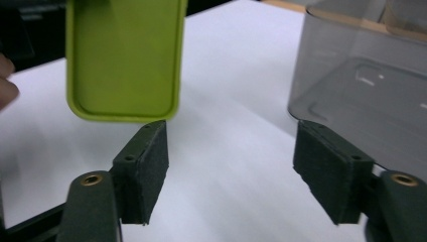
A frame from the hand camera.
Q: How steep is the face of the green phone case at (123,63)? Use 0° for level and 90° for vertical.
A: 57 deg
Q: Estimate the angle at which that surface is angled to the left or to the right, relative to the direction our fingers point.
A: to the right by 12 deg
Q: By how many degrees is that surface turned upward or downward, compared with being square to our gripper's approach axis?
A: upward by 9 deg
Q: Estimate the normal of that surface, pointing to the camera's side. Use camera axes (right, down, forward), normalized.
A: x=0.21, y=0.15, z=-0.97
